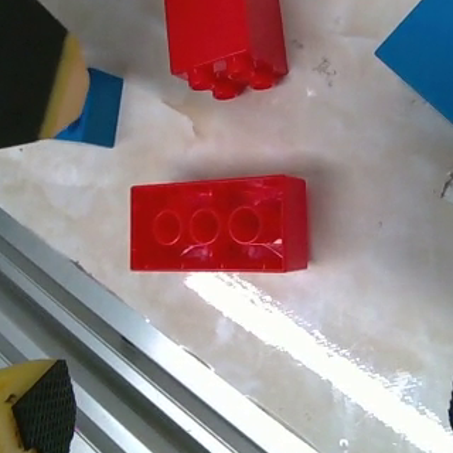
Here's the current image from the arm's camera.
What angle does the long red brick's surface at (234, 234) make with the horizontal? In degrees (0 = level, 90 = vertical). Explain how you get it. Normal (right, down, forward): (-0.52, -0.04, -0.85)
Up: (-0.52, -0.01, -0.86)
Result: 2°.
